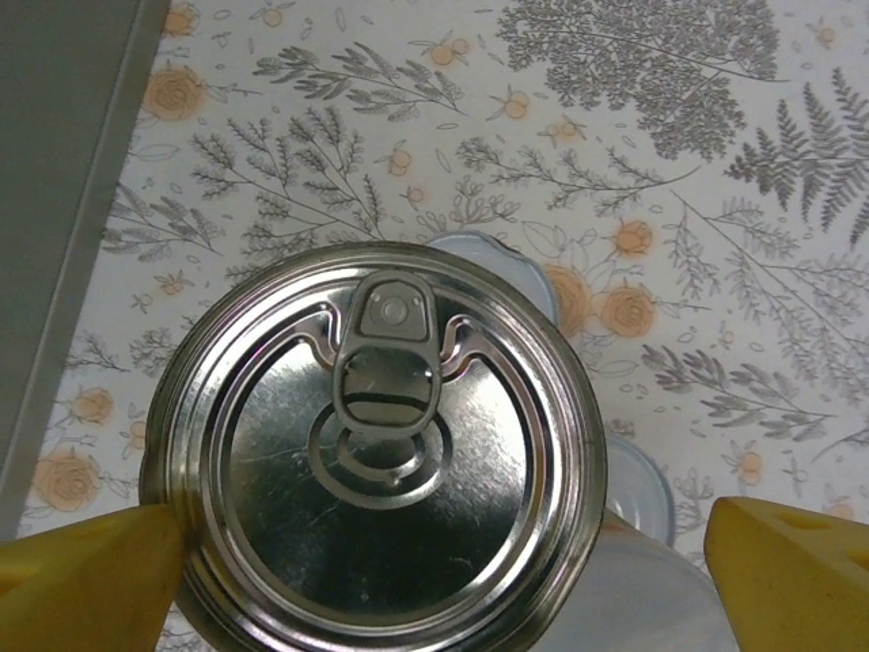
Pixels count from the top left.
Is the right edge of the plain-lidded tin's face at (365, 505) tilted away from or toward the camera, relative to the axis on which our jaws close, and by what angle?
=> 4° away from the camera
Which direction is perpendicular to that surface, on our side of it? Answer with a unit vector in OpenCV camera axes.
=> x=0.06, y=-0.10, z=-0.99
